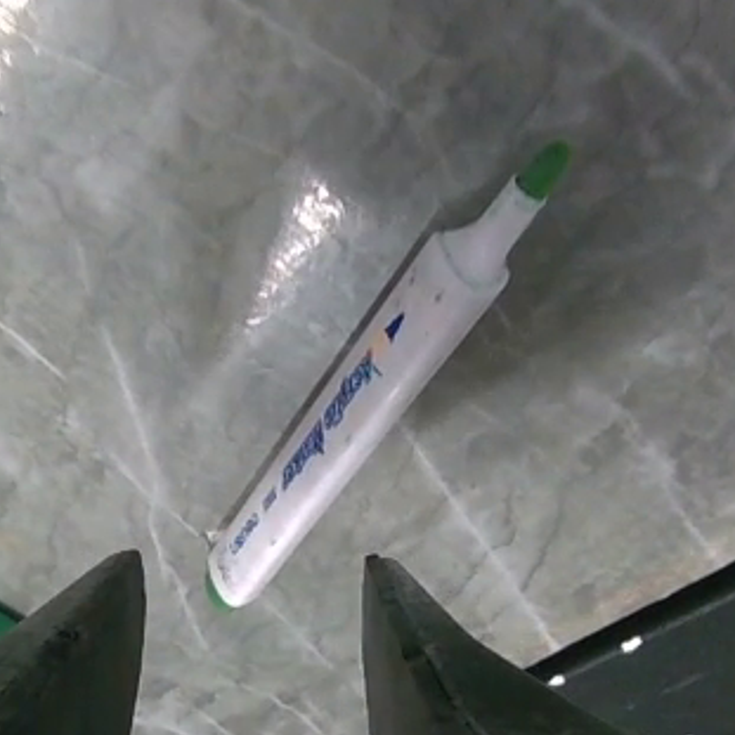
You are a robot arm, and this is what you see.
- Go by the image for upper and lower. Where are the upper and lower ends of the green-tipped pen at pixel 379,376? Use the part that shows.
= 561,143 and 210,593
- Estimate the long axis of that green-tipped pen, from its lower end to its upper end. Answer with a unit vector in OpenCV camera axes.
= [0.51, -0.68, -0.53]
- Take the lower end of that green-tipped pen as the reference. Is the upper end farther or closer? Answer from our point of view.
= closer
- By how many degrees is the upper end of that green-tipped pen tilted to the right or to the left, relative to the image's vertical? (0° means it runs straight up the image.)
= right by 38°
